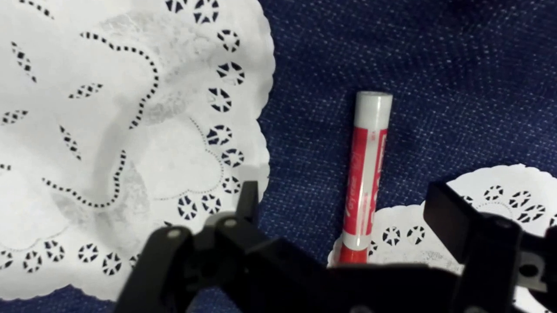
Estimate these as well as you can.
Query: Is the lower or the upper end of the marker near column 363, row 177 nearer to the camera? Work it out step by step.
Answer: Ends: lower column 352, row 265; upper column 374, row 91
Axis, upper to lower (right, down, forward): [-0.04, 0.95, 0.30]
Result: the upper end
